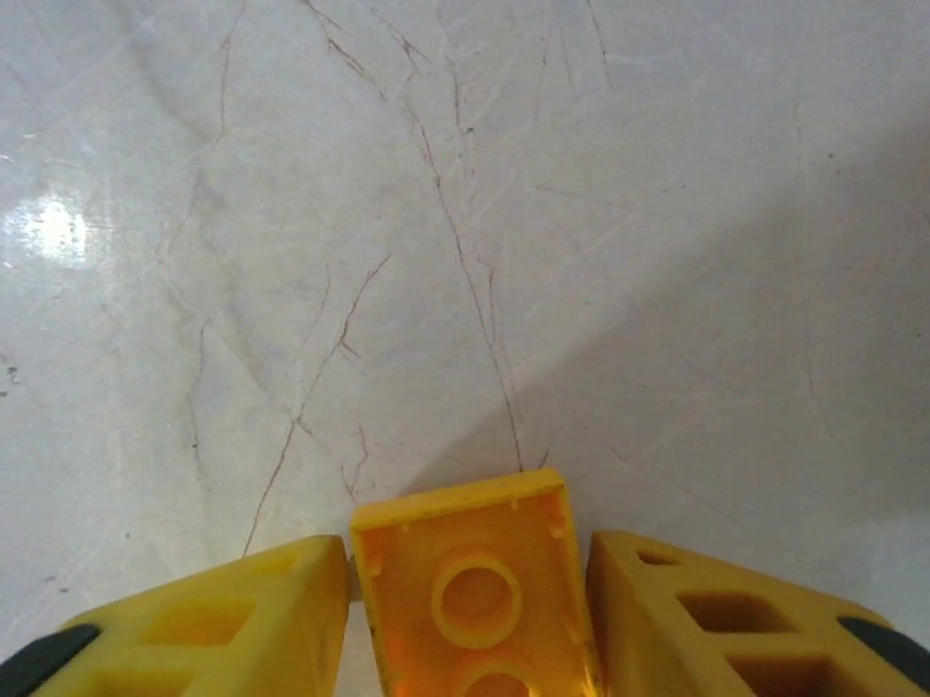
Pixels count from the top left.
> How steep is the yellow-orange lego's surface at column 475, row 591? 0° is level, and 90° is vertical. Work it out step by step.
Normal (right, down, forward): x=0.07, y=0.01, z=-1.00
Up: x=0.08, y=0.01, z=-1.00
Result: 1°
